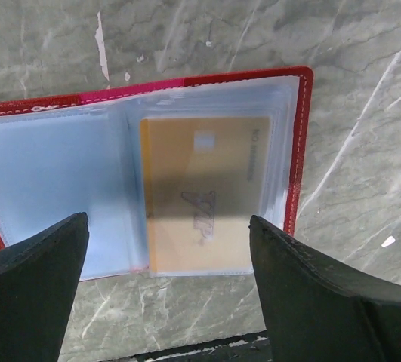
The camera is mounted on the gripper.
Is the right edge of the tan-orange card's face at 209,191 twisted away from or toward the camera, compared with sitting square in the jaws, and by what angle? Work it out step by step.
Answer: Normal (right, down, forward): (0.11, 0.51, -0.85)
Line between the fingertips: (1.00, 0.01, 0.06)
Result: 4° away from the camera
